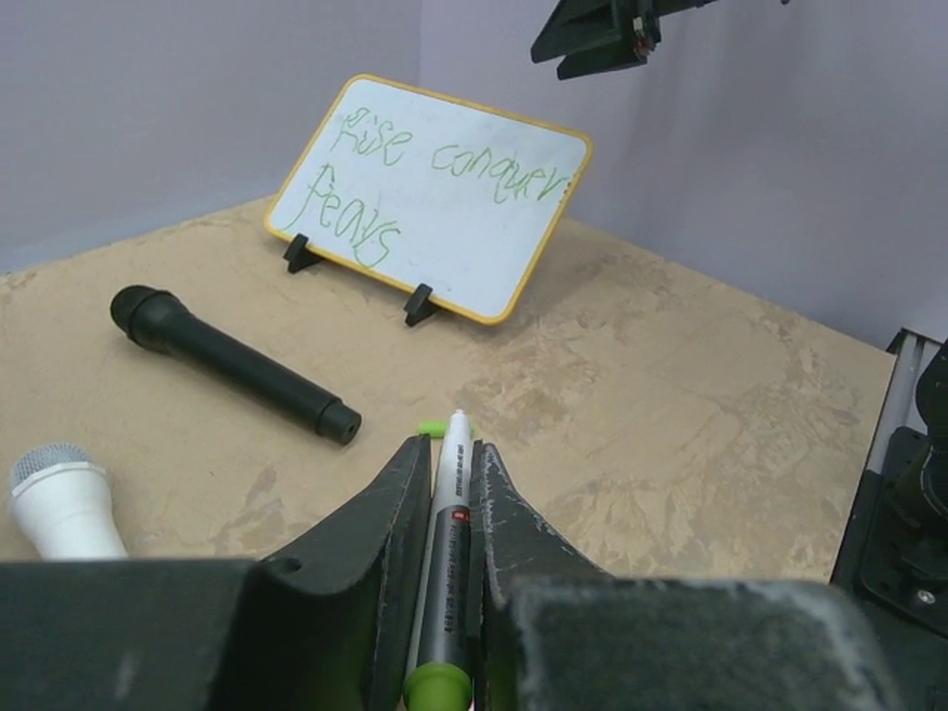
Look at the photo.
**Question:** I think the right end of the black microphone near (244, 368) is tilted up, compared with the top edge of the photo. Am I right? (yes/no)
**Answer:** no

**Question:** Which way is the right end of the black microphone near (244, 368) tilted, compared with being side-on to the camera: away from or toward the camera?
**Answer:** toward the camera

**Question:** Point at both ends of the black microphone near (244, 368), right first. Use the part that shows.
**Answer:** (357, 430) and (114, 297)

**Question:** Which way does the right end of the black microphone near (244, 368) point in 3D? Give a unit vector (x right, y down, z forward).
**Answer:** x=0.87, y=0.41, z=-0.28

